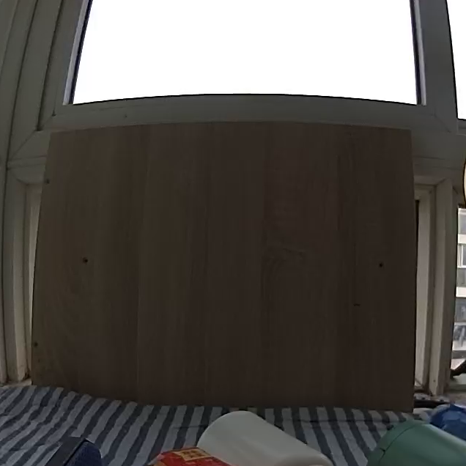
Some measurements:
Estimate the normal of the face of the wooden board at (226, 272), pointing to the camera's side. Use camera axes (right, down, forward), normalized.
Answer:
(-0.09, -0.19, -0.98)
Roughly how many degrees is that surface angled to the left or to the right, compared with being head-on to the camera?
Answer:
left by 6 degrees
